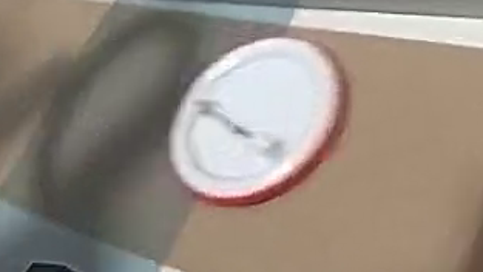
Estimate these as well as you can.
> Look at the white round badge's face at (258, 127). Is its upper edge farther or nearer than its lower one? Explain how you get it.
Normal (right, down, forward): x=-0.48, y=-0.52, z=-0.71
Result: farther
